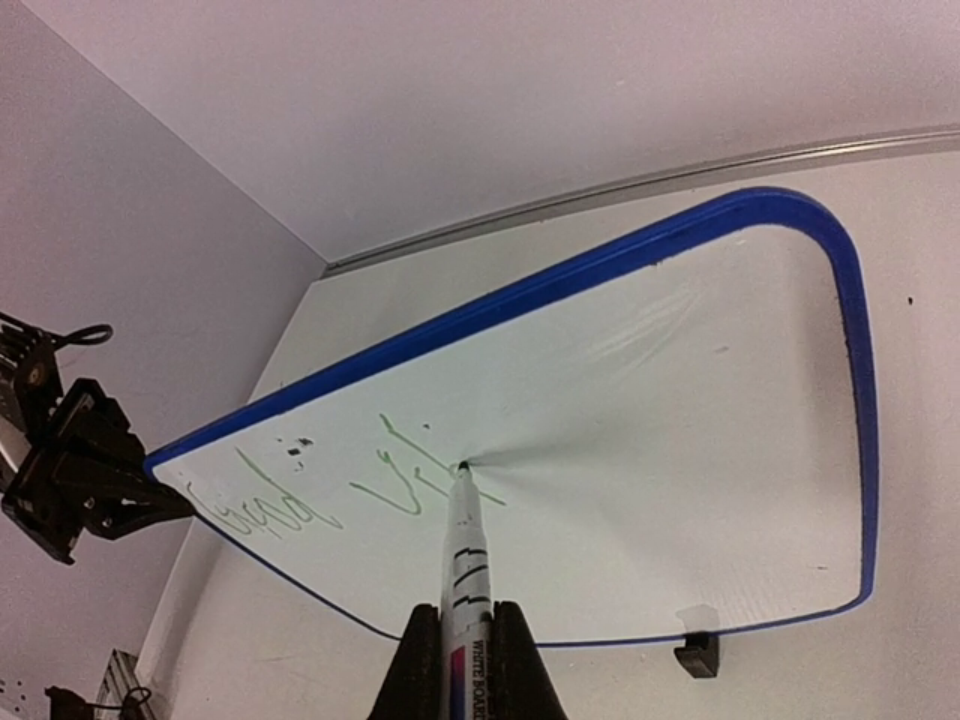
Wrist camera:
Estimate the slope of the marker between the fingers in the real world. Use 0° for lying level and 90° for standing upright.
27°
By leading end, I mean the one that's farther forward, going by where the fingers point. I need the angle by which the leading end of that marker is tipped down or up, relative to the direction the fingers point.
12° down
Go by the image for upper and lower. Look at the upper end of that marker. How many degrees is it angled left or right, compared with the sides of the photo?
0°
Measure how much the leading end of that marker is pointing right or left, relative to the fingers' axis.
0°
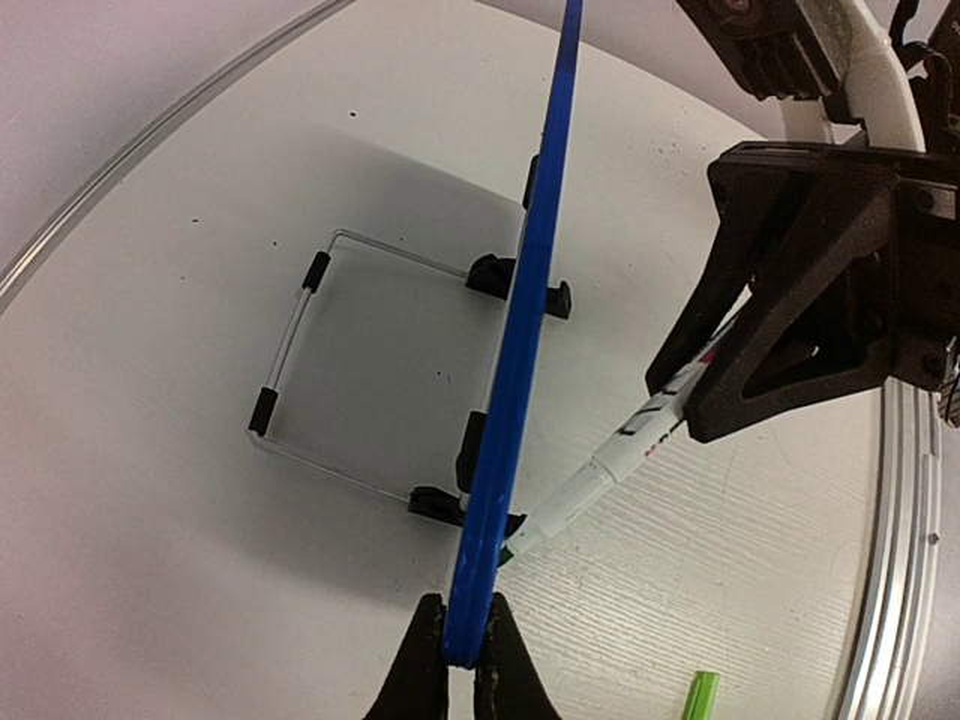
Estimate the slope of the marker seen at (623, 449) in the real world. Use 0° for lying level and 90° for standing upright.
19°
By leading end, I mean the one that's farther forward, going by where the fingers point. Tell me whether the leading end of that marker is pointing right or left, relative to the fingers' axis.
right
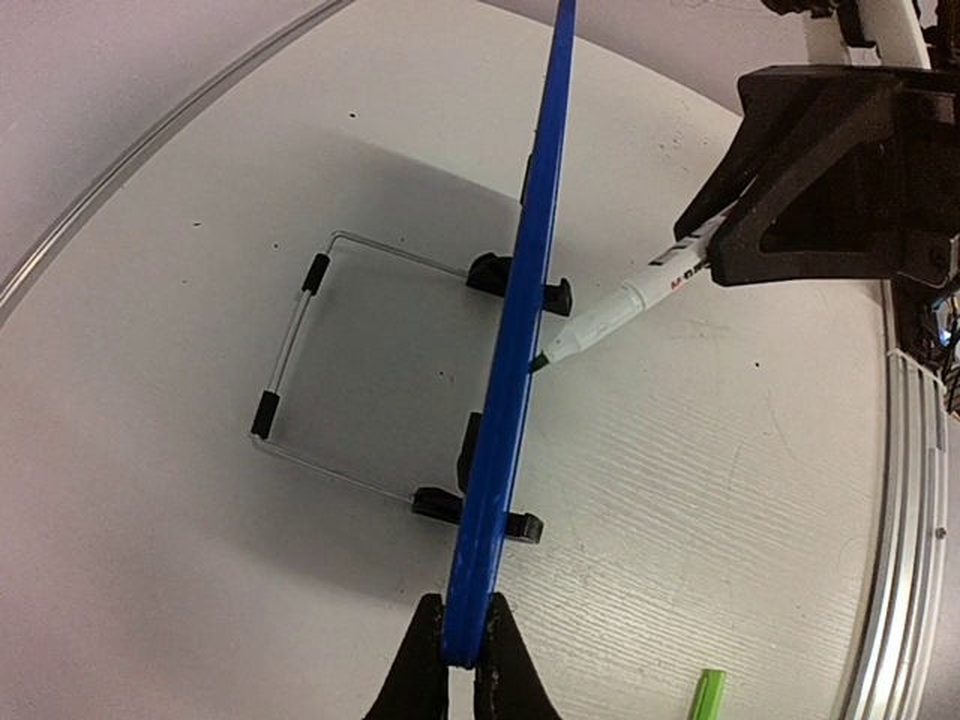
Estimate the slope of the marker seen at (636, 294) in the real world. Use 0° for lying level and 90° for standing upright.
21°
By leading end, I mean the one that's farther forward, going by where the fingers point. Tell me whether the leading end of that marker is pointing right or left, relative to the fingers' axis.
right
